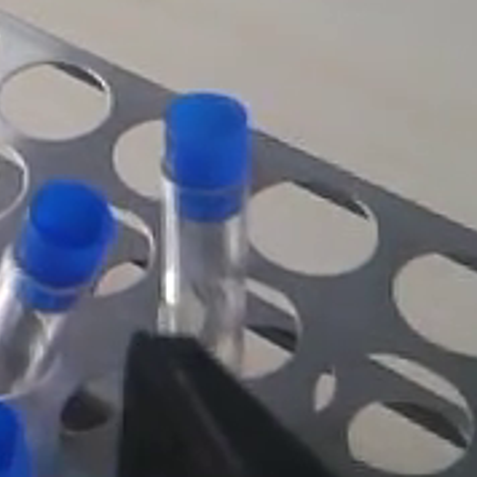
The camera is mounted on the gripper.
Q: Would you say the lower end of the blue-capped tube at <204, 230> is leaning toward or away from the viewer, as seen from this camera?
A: away
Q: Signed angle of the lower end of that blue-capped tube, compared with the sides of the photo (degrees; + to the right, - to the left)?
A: -1
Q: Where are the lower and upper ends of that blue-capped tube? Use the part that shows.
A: <202, 369> and <206, 95>
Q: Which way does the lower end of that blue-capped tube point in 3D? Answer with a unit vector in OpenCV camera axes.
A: [-0.03, 0.80, 0.60]
